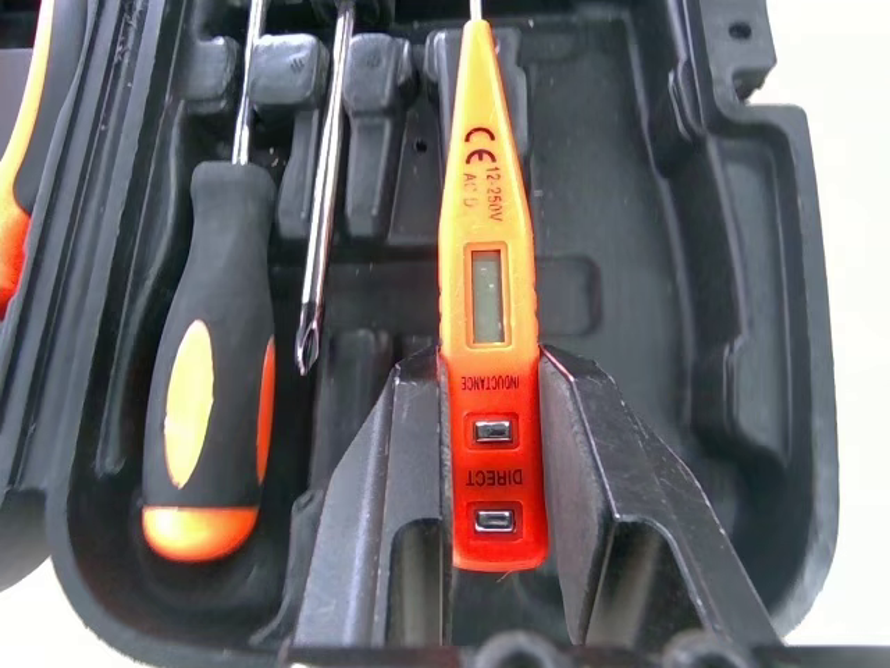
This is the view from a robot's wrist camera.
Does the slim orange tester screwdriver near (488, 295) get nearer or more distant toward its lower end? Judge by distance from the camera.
Nearer
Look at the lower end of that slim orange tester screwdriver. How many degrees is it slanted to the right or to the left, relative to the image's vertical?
Right by 2 degrees
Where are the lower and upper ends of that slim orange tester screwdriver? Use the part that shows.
(498, 571) and (476, 0)
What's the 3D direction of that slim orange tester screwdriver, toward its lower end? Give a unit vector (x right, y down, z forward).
[0.02, 0.97, -0.23]
